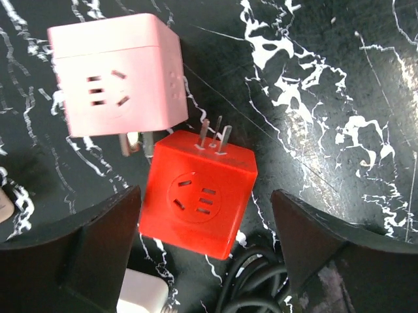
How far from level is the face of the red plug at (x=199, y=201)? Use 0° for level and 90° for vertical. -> 2 deg
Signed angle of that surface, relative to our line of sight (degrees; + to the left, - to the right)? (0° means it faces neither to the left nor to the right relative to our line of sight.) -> 11
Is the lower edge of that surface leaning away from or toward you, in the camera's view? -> away
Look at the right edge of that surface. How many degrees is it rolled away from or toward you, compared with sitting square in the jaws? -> toward by 8 deg
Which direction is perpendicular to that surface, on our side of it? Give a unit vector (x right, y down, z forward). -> (-0.14, 0.21, -0.97)
